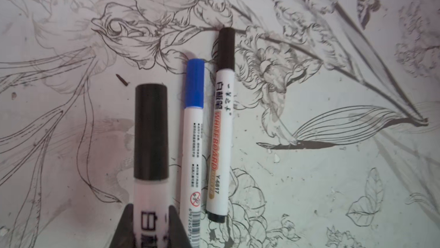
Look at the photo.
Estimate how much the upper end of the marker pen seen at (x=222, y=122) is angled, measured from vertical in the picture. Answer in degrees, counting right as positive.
3
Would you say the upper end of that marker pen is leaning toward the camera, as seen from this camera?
no
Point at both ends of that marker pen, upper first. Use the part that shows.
(x=227, y=27) and (x=216, y=222)
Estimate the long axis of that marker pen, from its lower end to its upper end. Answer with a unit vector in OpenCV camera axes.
(0.07, -0.99, 0.14)
